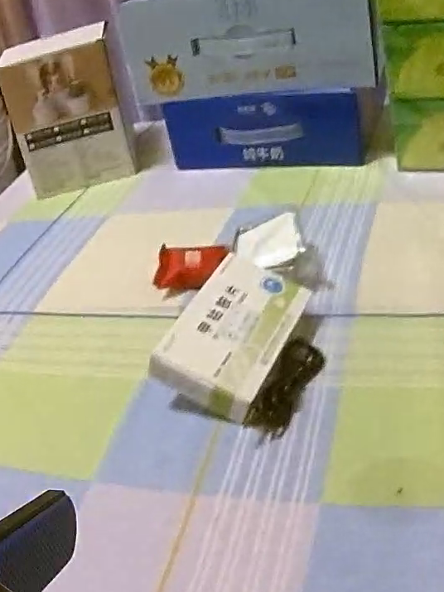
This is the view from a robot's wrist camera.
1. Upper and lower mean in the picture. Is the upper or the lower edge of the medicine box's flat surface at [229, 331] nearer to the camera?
the lower edge
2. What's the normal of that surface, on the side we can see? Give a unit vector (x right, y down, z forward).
x=0.19, y=-0.69, z=-0.70
